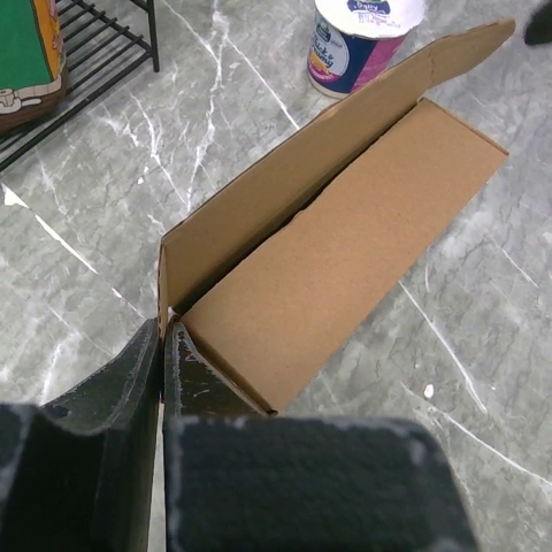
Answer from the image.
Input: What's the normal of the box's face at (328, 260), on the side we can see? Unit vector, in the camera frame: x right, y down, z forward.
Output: (0.26, -0.40, -0.88)
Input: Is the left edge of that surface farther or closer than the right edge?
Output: Closer.
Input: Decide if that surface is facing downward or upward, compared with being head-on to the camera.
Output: Up.
